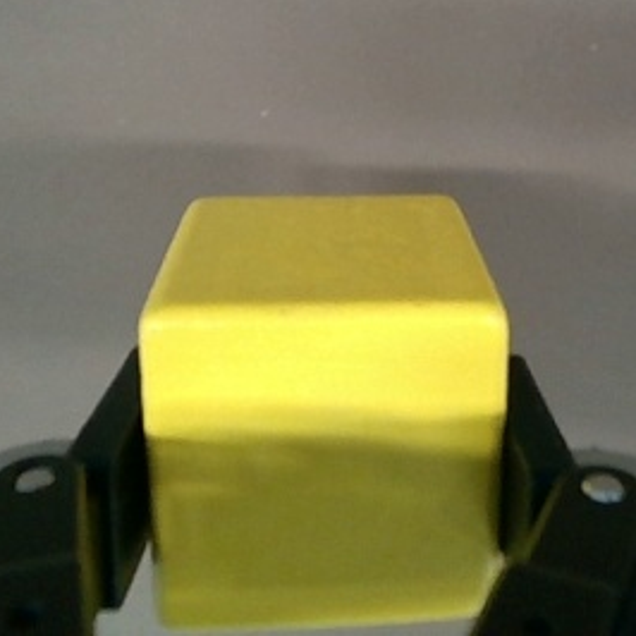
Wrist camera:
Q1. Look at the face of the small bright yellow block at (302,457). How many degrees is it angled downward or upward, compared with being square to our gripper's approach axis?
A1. 0°

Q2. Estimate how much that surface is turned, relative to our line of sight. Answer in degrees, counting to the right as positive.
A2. 0

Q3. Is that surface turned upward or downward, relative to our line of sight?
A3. down

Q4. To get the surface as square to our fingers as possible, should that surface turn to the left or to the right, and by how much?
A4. turn it left by 5°

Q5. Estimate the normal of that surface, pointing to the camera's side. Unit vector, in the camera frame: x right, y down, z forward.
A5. [0.01, 0.37, -0.93]

